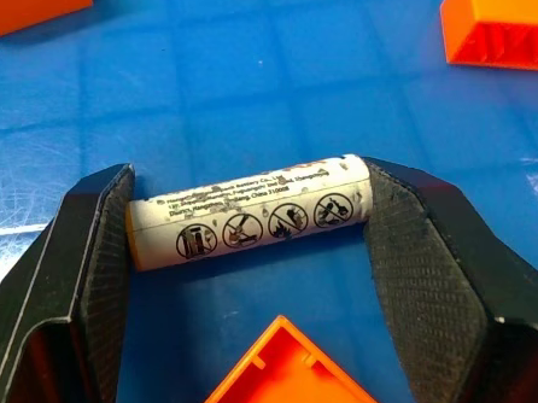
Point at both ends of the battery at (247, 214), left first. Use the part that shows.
(129, 243) and (372, 183)
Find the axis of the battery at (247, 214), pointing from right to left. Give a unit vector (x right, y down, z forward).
(-0.94, 0.24, -0.26)
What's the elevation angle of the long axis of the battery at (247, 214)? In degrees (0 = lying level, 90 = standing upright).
0°.
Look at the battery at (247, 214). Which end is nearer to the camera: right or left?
The left end.
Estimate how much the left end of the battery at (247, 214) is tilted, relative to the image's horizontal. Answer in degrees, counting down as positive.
14
